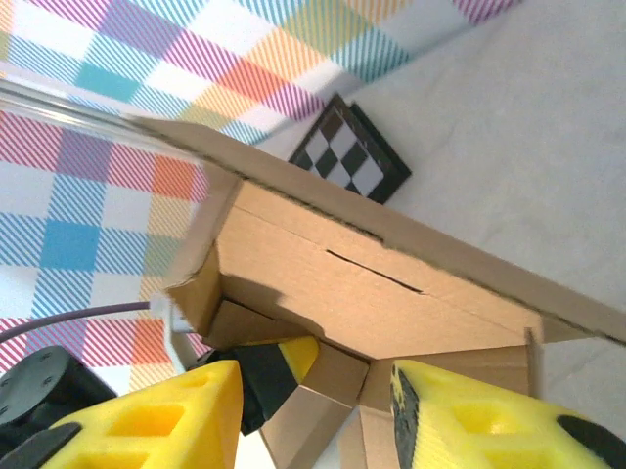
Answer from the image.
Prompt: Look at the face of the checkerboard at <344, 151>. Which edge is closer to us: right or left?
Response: right

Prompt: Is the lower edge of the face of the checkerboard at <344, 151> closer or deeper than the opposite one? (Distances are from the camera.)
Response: closer

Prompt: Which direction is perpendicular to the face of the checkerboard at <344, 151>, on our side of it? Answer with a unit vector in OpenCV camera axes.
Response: [-0.75, -0.15, -0.65]

